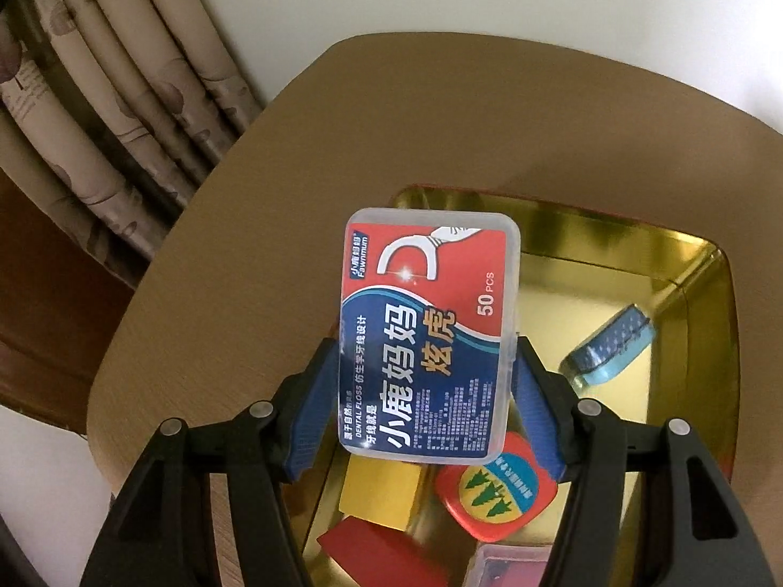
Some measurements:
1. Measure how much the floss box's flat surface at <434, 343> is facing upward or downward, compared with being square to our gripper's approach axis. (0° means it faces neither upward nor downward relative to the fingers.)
25° upward
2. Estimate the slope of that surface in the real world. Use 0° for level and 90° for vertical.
19°
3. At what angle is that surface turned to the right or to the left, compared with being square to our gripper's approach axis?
8° to the left
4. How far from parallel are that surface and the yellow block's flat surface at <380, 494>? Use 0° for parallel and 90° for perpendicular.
16°
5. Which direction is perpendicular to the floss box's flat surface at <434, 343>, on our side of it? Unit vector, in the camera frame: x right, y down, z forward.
[-0.21, -0.07, -0.97]
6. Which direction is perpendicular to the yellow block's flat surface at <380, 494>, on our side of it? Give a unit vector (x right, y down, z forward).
[-0.28, -0.33, -0.90]
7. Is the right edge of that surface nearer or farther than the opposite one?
Nearer
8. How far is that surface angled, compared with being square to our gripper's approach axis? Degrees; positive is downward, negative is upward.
-41
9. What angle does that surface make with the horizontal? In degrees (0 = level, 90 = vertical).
4°
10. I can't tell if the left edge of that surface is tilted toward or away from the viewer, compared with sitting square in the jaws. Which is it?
Away from the viewer
